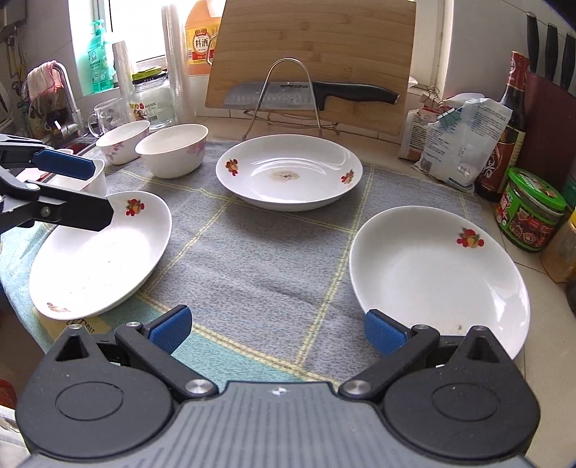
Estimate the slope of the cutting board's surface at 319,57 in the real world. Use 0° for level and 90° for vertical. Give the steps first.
Normal (right, down, forward): x=-0.35, y=0.28, z=-0.89
Up: x=0.01, y=-0.74, z=-0.68
Result: 67°
